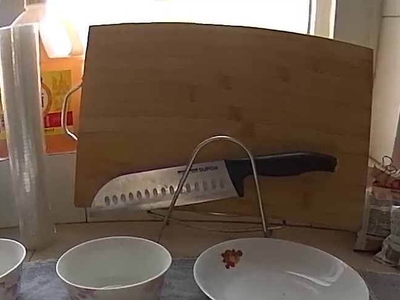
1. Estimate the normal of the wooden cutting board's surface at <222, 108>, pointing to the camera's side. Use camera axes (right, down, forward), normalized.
x=-0.04, y=-0.15, z=-0.99
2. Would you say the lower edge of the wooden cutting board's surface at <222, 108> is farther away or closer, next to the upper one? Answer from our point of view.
Closer.
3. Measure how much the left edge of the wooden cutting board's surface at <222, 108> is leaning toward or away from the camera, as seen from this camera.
0 deg.
